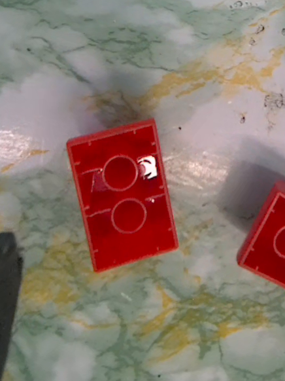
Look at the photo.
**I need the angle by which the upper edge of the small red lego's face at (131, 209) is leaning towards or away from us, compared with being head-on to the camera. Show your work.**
Normal (right, down, forward): (0.04, 0.42, -0.91)
Result: 26 deg towards us.

